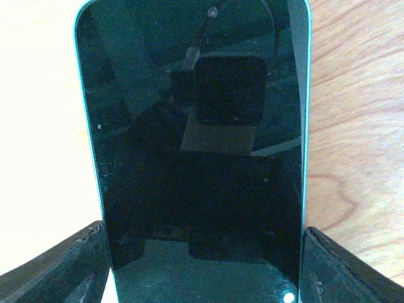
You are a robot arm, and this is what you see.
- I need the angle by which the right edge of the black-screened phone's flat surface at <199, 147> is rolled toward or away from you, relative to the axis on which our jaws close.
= 2° toward.
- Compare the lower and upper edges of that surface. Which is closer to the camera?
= Upper.
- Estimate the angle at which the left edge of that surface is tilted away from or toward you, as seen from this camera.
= 4° away.
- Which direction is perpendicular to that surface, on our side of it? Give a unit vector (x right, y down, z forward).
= [-0.06, 0.16, -0.98]
